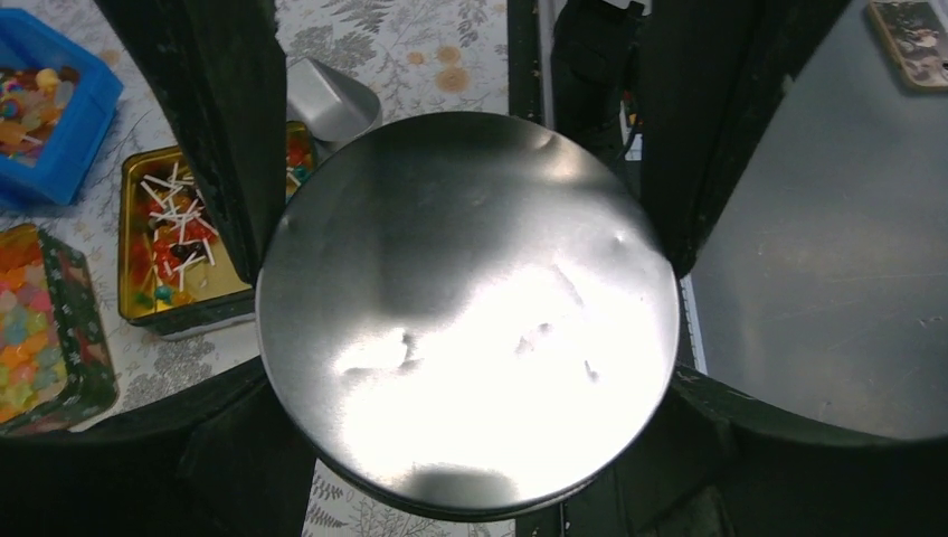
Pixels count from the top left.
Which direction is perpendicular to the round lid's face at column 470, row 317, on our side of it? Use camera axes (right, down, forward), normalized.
(0.02, -0.40, -0.92)
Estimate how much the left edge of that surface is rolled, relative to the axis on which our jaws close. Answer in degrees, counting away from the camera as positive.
-2
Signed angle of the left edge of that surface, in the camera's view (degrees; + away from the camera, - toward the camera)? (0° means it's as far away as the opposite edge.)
-1
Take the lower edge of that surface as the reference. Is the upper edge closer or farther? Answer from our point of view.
Farther
